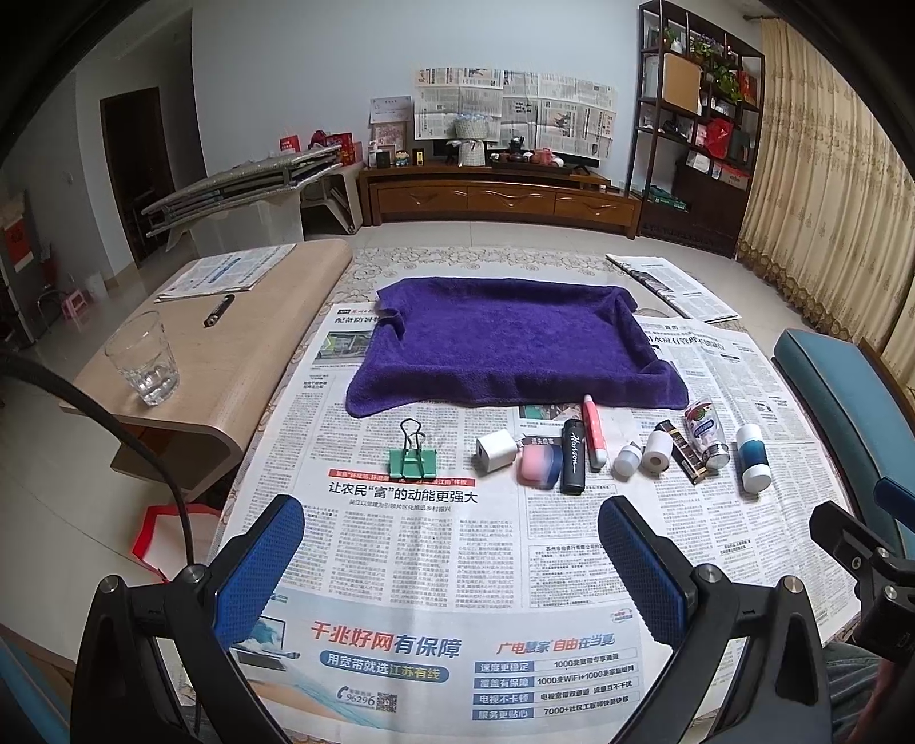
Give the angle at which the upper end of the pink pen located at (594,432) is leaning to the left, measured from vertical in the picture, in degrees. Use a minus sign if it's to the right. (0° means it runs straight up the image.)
11
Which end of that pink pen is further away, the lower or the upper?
upper
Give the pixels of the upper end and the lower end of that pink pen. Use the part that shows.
(586,395) and (600,470)
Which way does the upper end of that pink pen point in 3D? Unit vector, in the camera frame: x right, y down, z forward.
(0.09, -0.67, 0.74)
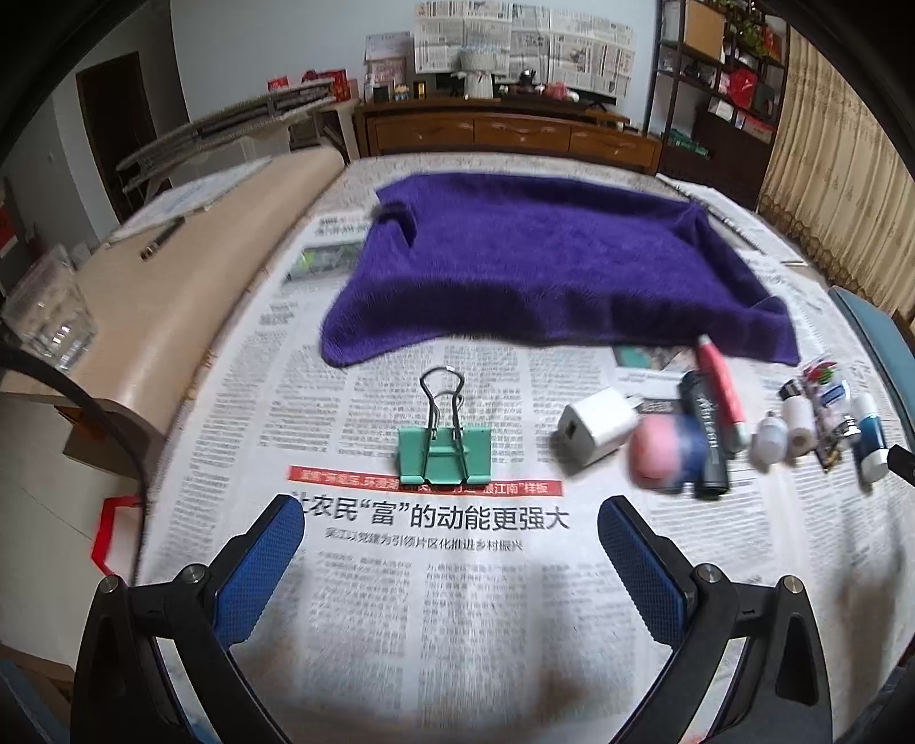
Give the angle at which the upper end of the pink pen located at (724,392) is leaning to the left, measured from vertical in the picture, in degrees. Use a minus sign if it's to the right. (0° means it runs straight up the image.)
20
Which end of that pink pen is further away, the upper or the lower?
upper
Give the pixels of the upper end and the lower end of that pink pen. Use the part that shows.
(700,335) and (743,450)
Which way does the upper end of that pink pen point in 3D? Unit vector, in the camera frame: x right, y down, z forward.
(0.11, -0.75, 0.65)
